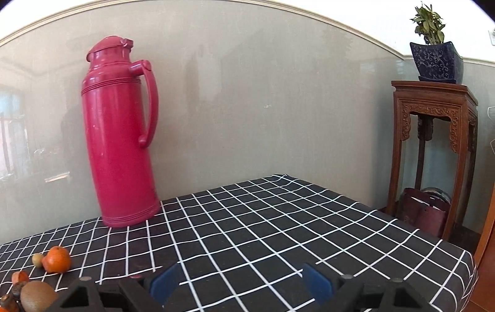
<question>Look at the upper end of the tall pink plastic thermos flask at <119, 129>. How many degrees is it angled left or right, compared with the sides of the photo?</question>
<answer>2° left.</answer>
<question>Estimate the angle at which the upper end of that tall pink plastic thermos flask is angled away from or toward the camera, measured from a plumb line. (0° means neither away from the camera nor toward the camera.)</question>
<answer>2° away.</answer>
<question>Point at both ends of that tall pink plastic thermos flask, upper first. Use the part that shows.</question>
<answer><123, 34> and <130, 225></answer>
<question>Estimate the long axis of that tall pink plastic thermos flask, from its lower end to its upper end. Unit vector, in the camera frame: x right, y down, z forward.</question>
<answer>(0.00, -1.00, -0.09)</answer>
